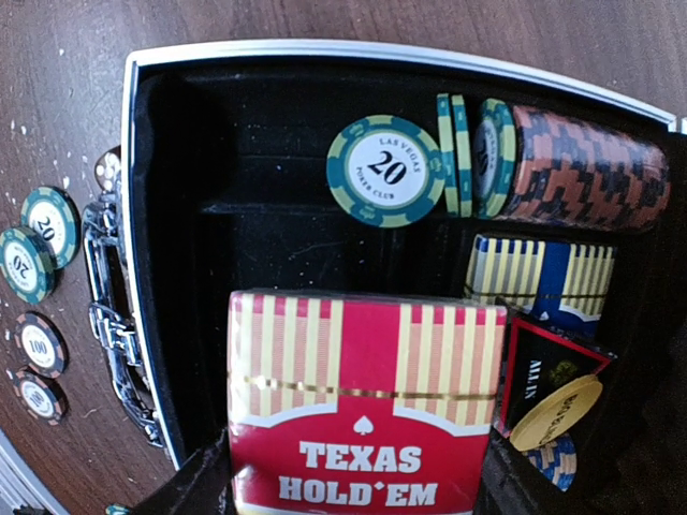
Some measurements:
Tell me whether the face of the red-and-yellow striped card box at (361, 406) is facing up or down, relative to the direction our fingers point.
up
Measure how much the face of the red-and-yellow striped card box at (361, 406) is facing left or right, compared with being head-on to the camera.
right by 3°
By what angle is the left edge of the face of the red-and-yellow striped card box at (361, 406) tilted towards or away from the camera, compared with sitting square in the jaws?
towards the camera by 2°
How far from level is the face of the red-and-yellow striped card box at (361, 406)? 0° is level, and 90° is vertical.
23°
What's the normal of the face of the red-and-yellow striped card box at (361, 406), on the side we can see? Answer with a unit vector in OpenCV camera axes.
x=0.00, y=-0.11, z=-0.99
